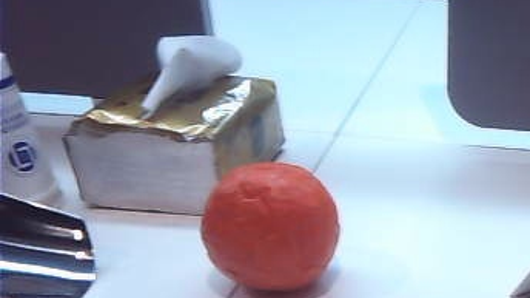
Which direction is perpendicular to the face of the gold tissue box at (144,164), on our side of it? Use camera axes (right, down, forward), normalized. x=-0.34, y=0.30, z=-0.89
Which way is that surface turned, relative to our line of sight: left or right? left
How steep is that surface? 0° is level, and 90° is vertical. 87°
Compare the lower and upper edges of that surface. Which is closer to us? the upper edge
